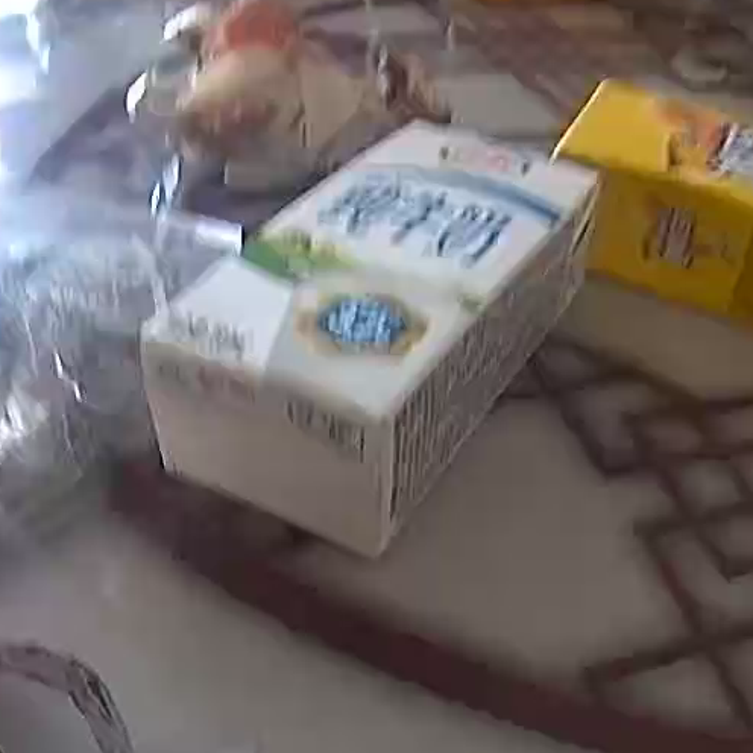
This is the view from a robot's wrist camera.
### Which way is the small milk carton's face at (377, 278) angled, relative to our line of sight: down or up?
up

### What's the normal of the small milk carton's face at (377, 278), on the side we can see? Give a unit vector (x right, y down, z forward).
[0.03, -0.76, -0.65]

